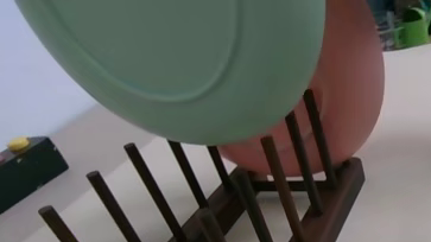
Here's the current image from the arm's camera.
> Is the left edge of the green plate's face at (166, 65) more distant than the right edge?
yes
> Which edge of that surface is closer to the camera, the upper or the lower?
the upper edge
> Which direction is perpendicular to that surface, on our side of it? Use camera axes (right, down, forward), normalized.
x=-0.52, y=0.47, z=-0.71
